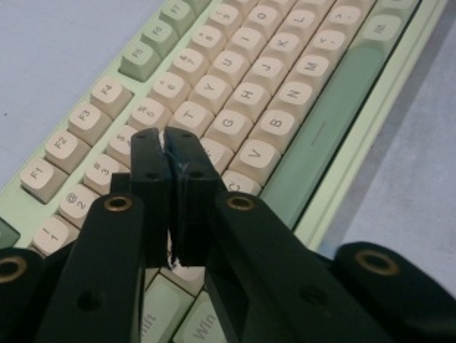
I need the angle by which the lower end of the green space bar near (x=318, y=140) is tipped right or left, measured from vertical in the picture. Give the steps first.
Ends: lower (x=274, y=219); upper (x=370, y=46)
Result: 29° left.
